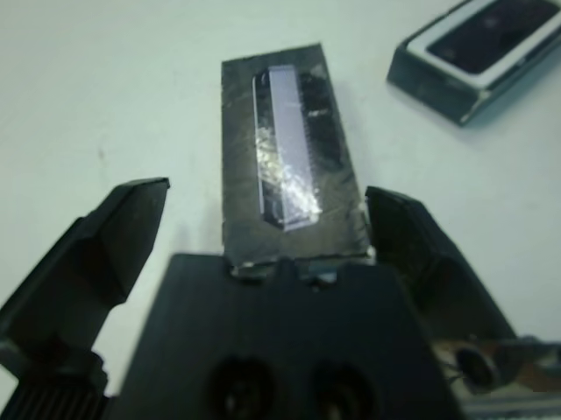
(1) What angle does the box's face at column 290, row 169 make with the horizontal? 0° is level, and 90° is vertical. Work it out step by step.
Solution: Normal (right, down, forward): x=-0.08, y=-0.43, z=-0.90
Up: x=-0.11, y=-0.40, z=-0.91
Result: 3 deg.
